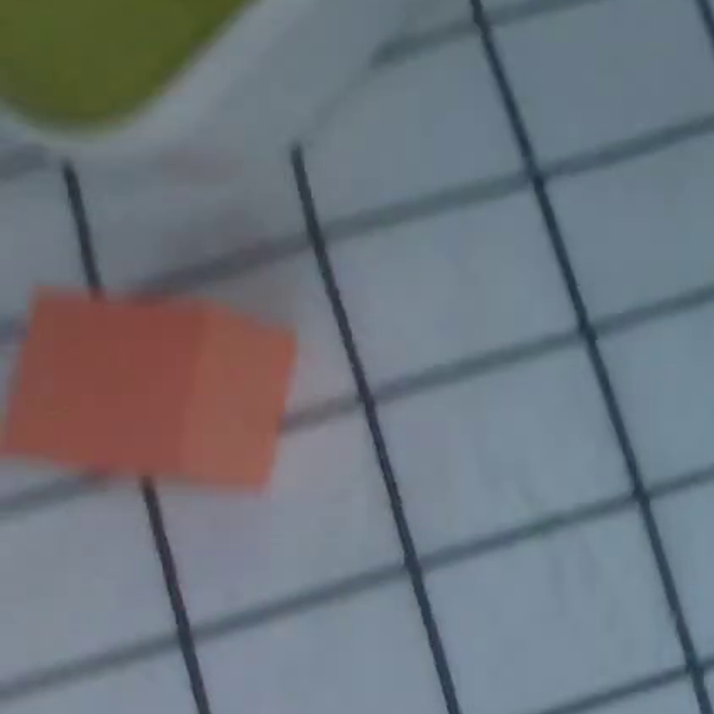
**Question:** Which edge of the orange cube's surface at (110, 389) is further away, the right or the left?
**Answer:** the left edge

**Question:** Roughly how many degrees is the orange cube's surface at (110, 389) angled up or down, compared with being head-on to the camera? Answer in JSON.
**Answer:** {"direction": "up", "degrees": 15}

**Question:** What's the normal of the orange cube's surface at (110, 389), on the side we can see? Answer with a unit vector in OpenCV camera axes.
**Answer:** x=-0.39, y=-0.25, z=-0.89

